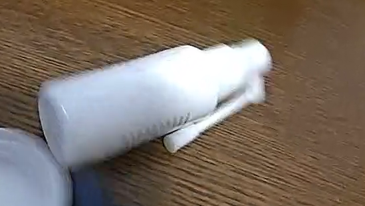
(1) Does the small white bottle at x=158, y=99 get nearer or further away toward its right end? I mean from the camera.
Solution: Further away.
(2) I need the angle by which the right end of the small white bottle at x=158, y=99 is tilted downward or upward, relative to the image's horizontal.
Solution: 16 deg upward.
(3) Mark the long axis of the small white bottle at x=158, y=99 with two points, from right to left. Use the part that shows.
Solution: x=272, y=64 and x=42, y=130
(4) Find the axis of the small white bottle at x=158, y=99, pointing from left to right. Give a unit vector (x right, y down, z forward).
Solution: x=0.74, y=-0.22, z=0.63
